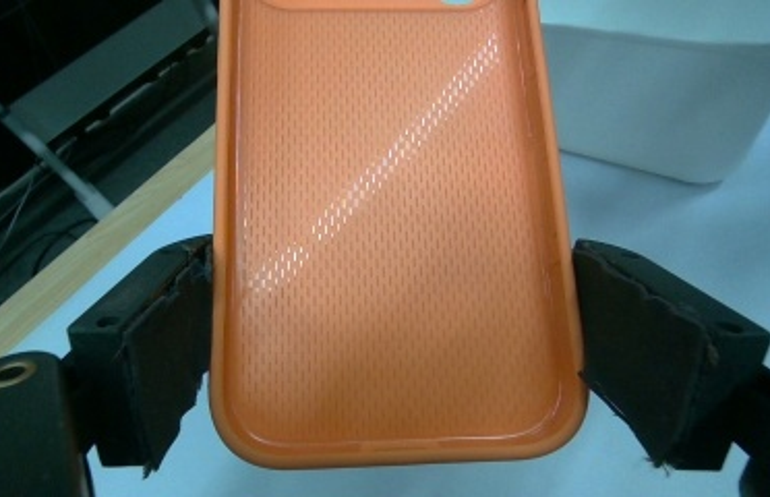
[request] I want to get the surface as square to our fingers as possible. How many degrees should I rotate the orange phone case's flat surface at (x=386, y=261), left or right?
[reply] Turn it 3 degrees left.
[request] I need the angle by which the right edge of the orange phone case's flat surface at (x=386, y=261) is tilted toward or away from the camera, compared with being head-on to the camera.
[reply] 7 degrees away.
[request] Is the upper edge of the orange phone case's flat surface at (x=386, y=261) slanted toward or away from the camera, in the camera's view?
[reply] Away.
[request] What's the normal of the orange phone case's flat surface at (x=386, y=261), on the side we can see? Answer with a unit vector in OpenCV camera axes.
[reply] (0.12, -0.20, -0.97)
